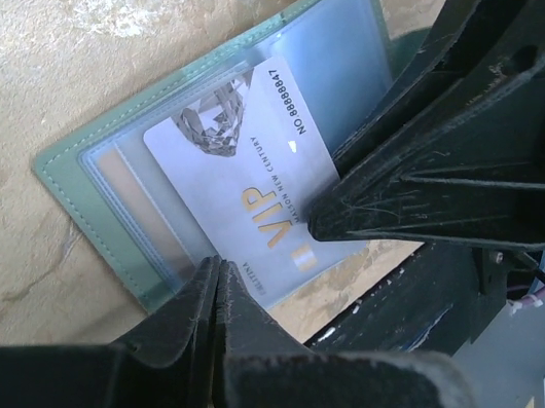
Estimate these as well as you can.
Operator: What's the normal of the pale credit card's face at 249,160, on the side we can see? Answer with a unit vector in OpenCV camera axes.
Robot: x=0.30, y=0.32, z=-0.90
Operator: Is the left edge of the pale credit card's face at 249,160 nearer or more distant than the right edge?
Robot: nearer
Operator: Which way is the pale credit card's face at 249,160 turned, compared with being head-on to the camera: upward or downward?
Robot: downward
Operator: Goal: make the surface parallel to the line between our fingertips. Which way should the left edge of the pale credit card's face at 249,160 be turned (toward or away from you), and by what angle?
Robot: turn it 13 degrees away from me
